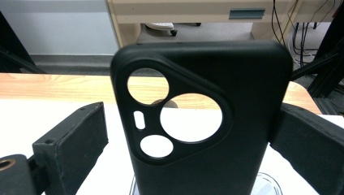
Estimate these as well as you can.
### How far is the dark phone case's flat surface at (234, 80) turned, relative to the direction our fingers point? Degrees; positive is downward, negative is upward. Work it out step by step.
Normal (right, down, forward): x=-0.02, y=0.49, z=-0.87
Fingers: x=-0.01, y=-0.31, z=0.95
Result: 12

